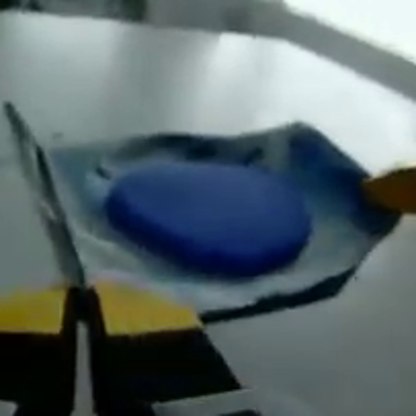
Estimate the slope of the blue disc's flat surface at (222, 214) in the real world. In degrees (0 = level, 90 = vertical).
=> 1 deg.
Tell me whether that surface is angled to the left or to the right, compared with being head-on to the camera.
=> To the right.
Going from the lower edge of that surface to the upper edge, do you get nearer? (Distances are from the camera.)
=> No.
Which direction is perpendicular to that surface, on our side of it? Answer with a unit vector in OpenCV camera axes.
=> [0.34, -0.79, -0.51]
